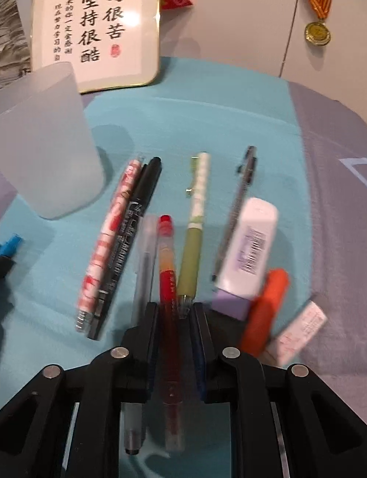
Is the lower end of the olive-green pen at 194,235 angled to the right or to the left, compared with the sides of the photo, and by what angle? 7 degrees left
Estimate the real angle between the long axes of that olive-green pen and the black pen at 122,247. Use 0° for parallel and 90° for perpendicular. 6 degrees
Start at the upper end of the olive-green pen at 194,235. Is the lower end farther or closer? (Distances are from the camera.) closer
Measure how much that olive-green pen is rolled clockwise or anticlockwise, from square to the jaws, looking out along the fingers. 11 degrees clockwise
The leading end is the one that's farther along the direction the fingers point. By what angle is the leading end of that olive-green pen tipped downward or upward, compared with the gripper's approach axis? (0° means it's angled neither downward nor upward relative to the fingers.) 50 degrees up
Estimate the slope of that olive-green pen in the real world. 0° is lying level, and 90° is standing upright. 1 degree
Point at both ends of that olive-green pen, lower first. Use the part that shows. 182,318 and 204,152
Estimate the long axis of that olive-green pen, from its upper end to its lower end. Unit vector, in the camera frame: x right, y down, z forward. x=-0.13, y=0.87, z=-0.47
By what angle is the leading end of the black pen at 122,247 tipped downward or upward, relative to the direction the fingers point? 53 degrees up
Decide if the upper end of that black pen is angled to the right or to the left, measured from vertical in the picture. right
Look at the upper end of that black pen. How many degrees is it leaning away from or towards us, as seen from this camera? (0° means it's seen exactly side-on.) 22 degrees away
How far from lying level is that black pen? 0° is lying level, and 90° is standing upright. 2 degrees
